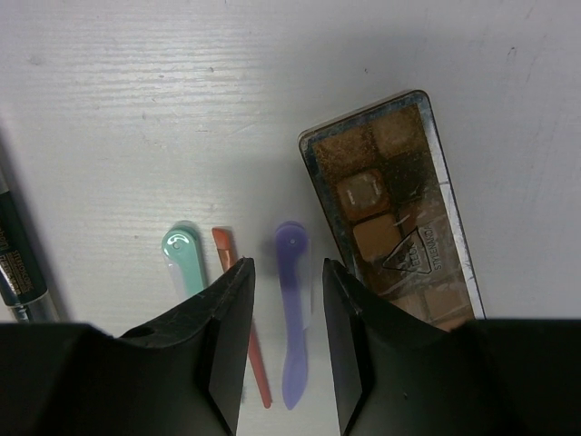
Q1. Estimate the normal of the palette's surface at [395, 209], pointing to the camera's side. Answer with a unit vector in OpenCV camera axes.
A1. x=0.01, y=0.35, z=-0.94

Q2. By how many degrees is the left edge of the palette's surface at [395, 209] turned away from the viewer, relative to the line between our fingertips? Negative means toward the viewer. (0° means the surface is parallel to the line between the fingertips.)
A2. -1

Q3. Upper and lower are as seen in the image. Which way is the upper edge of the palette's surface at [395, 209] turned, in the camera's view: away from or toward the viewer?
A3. toward the viewer

